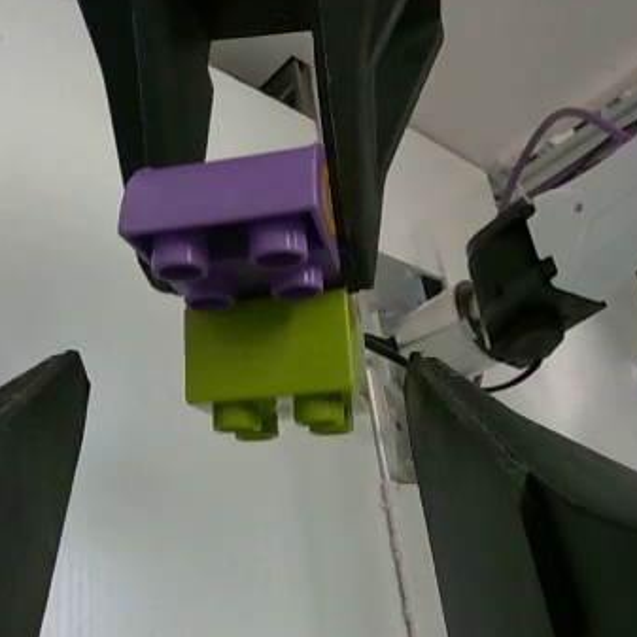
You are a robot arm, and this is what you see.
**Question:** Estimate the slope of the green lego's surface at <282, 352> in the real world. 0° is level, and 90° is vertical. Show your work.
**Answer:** Normal (right, down, forward): x=-0.20, y=-0.30, z=-0.93
Up: x=0.66, y=-0.44, z=-0.62
Result: 55 degrees.

